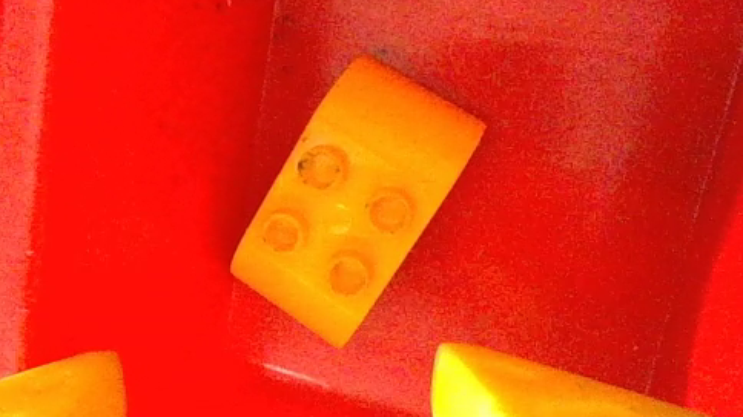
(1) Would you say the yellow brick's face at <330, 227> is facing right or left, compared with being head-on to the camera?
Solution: left
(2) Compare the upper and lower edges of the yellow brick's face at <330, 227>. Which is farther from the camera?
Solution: lower
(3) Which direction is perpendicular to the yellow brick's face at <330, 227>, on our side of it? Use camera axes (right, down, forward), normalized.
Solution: x=-0.15, y=0.19, z=-0.97
